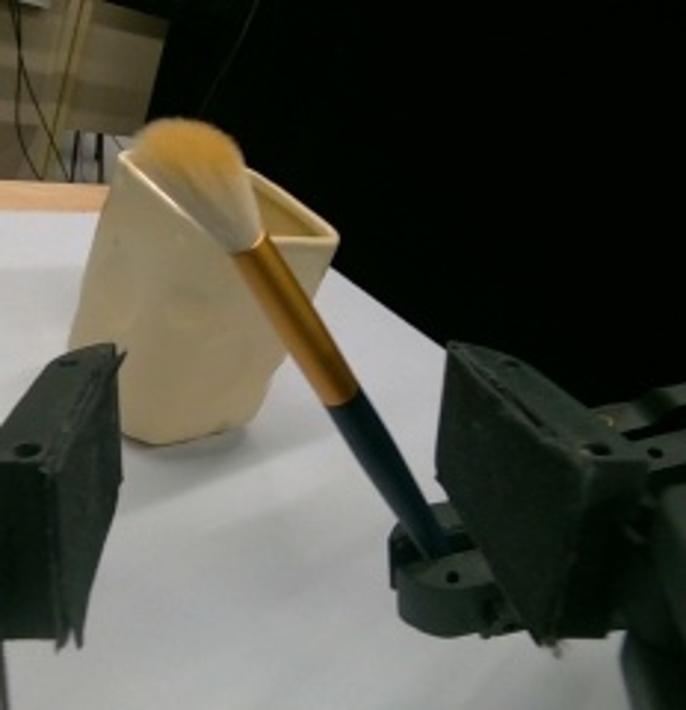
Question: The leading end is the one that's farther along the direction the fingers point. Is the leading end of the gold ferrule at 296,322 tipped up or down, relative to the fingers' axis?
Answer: Down.

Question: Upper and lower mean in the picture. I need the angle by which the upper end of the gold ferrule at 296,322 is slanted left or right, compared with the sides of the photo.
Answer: 32 deg left.

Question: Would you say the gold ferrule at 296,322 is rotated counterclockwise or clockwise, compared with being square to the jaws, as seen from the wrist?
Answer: Counterclockwise.

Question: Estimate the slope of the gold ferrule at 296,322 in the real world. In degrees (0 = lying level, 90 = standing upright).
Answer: 40 deg.

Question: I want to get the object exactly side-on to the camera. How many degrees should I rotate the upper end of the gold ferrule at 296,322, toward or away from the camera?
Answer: Turn it 35 deg away from the camera.

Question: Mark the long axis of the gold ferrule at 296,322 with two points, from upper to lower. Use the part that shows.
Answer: 248,243 and 345,401

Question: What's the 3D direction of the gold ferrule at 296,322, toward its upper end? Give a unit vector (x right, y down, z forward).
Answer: [-0.39, -0.67, -0.63]

